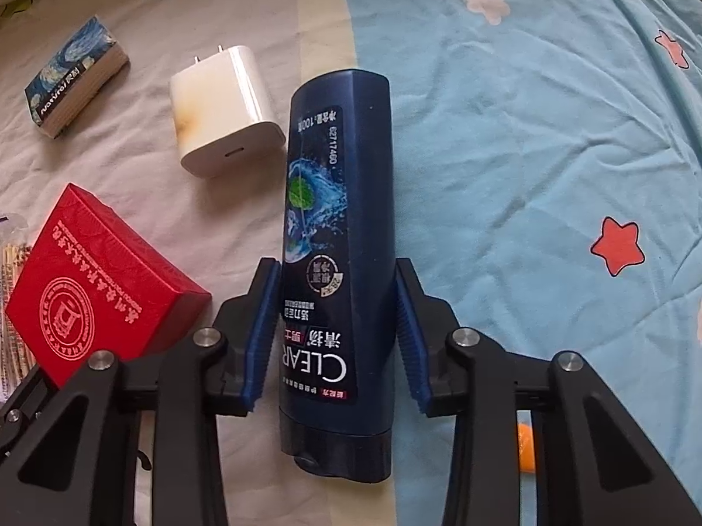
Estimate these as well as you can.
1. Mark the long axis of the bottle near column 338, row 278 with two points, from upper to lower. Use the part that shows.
column 336, row 69 and column 340, row 484
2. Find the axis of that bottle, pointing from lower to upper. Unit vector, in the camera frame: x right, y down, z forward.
(-0.02, -1.00, 0.06)
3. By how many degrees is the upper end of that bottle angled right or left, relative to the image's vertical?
Left by 1°
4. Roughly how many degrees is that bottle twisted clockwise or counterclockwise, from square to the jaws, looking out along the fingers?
Counterclockwise by 1°
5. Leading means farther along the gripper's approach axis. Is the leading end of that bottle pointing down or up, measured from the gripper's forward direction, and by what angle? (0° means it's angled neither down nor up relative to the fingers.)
Up by 58°
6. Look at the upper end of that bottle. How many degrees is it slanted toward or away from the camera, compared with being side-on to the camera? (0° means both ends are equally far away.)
Away by 2°
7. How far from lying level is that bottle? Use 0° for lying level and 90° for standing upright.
1°
